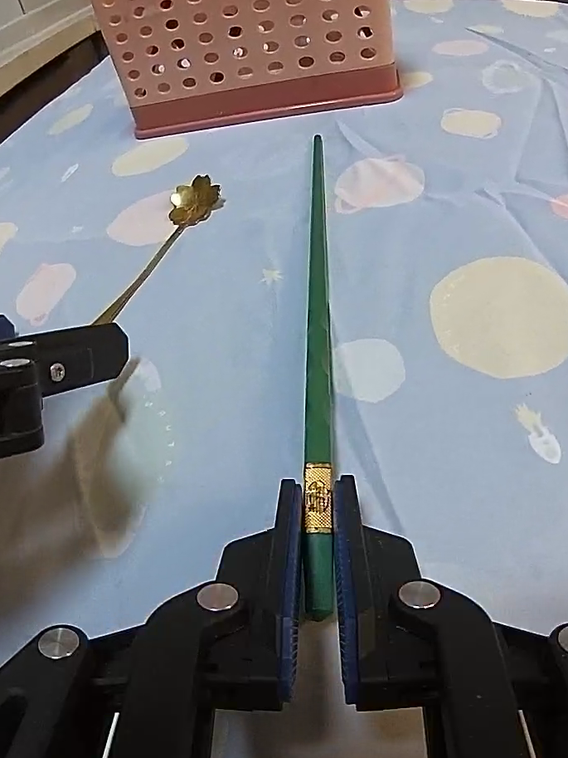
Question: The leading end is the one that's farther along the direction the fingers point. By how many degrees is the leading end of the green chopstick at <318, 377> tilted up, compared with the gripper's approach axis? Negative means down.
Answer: 34

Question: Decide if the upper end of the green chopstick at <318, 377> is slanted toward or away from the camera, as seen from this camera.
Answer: Away

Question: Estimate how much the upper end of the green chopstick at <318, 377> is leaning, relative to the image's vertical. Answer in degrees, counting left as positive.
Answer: 0

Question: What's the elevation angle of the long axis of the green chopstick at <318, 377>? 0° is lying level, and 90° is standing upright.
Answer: 3 degrees

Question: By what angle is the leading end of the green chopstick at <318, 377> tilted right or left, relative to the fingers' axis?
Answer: 0 degrees

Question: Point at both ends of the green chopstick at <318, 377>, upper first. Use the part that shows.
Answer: <317, 135> and <319, 619>

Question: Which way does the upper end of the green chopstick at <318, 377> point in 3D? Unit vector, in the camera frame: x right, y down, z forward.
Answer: (0.04, -0.76, 0.65)

